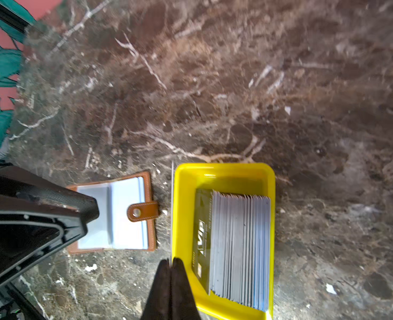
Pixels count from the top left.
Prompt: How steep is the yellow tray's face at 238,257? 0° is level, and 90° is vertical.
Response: 1 degree.

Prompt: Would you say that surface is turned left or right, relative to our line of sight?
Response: Left.

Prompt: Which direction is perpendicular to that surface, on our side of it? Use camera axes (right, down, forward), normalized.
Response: x=-0.39, y=-0.14, z=-0.91

